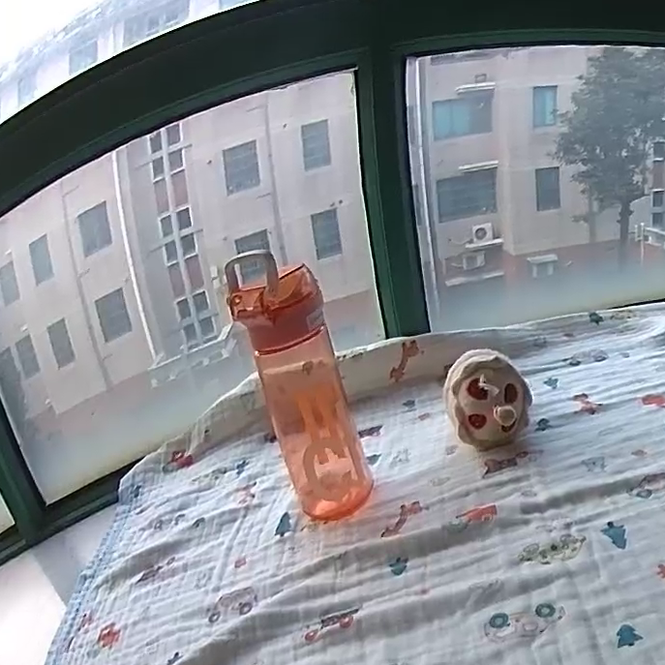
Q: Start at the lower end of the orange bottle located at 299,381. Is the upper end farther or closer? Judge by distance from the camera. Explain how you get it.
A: Ends: upper 263,246; lower 348,514
Axis, lower to upper (right, down, forward): [-0.29, -0.92, -0.25]
Result: Closer
